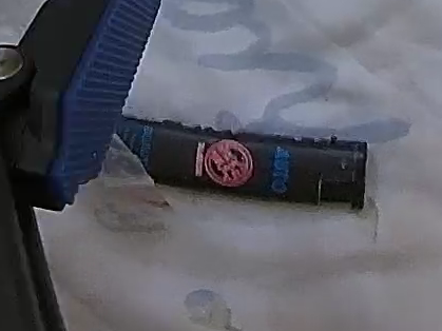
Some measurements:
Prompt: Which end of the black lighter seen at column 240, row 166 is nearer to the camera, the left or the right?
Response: The right end

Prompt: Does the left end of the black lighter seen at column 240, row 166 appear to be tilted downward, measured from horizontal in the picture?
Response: No

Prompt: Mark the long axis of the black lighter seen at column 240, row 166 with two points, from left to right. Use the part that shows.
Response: column 114, row 141 and column 367, row 180

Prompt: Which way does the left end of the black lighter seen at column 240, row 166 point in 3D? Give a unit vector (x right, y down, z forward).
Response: x=-0.97, y=-0.16, z=0.21

